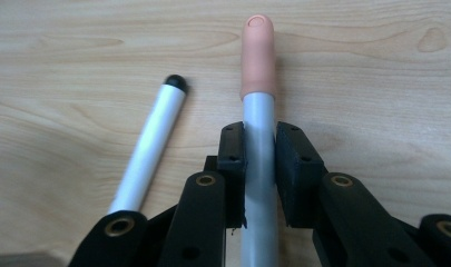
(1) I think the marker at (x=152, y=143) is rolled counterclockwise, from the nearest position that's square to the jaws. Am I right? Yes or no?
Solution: No
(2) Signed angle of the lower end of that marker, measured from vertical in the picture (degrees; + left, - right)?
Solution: 23
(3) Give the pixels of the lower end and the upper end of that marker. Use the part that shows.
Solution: (x=121, y=216) and (x=180, y=76)
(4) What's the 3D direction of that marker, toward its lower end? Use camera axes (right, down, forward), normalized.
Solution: x=-0.33, y=0.92, z=-0.19
